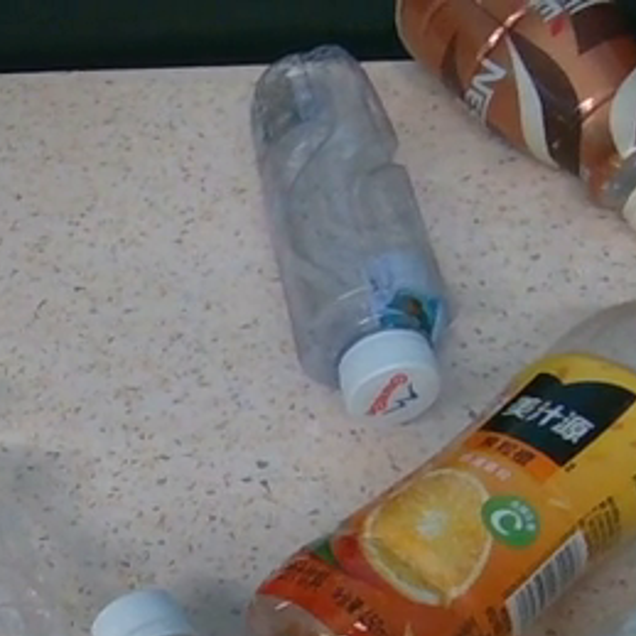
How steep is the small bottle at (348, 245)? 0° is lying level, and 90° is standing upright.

5°

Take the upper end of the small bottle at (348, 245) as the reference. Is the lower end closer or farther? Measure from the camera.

closer

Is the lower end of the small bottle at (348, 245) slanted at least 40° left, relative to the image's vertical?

no

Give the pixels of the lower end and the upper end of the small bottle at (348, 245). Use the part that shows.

(403, 422) and (290, 55)

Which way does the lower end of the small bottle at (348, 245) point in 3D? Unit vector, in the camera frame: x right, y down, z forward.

(0.23, 0.75, -0.63)

